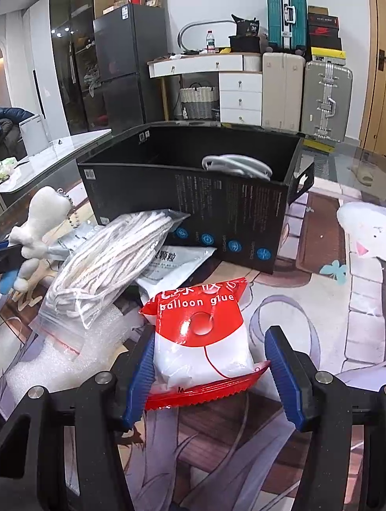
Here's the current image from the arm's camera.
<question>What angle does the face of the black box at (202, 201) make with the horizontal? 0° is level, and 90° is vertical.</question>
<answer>90°</answer>
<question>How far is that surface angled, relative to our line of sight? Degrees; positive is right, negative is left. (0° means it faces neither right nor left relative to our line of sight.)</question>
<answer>-28</answer>
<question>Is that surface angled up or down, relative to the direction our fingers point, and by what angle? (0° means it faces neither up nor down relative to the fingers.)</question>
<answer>Down by 33°</answer>
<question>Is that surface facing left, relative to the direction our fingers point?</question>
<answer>Yep</answer>
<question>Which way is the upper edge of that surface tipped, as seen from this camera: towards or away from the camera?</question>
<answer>Towards</answer>
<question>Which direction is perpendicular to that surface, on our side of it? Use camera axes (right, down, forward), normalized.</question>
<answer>x=-0.43, y=0.64, z=-0.63</answer>
